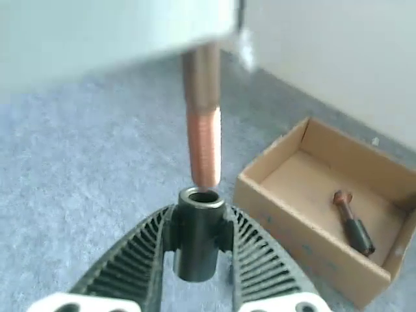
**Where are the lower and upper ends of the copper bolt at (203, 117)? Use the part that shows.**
(204, 187) and (202, 43)

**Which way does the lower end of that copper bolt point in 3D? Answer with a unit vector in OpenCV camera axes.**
[0.00, 0.66, 0.75]

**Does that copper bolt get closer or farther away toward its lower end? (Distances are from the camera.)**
Farther away

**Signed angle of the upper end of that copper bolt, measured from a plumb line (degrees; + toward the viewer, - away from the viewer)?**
6

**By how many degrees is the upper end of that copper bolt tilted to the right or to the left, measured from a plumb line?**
Left by 3°

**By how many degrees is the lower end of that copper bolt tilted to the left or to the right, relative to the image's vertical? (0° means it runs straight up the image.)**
Right by 1°

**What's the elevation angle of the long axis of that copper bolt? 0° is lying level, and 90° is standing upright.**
83°

